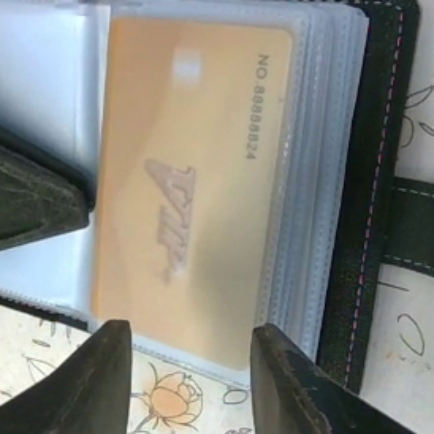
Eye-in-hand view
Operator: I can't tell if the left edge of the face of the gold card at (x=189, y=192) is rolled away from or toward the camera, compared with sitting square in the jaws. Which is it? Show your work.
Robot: Normal (right, down, forward): x=-0.48, y=0.13, z=-0.86
Line between the fingertips: x=1.00, y=-0.01, z=0.03
Result: away
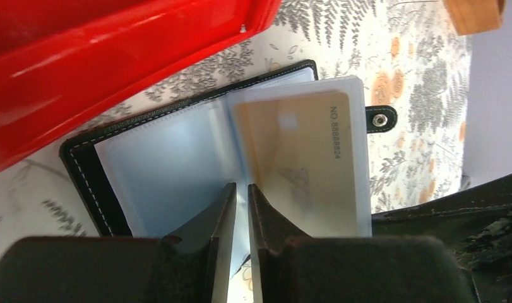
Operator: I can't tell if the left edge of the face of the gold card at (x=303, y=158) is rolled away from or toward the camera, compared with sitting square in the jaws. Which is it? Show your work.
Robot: Normal (right, down, forward): x=-0.45, y=0.43, z=-0.79
Line between the fingertips: x=1.00, y=0.00, z=0.04
Result: away
